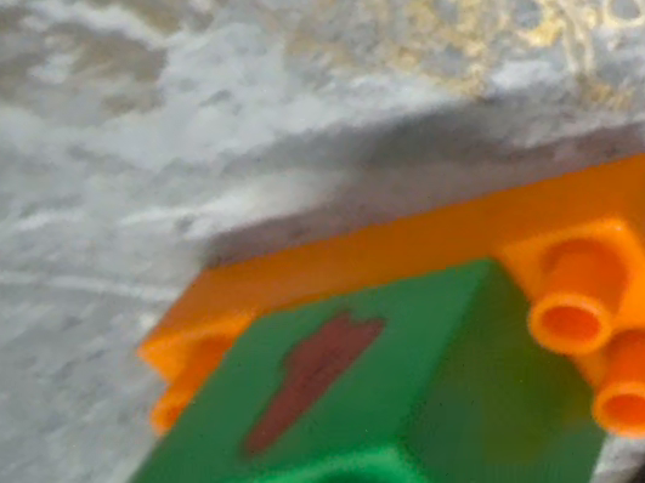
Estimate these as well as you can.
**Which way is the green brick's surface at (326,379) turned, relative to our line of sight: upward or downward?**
Up

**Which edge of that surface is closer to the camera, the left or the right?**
Right

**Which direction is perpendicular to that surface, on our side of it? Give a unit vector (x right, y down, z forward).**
[-0.55, -0.67, -0.49]

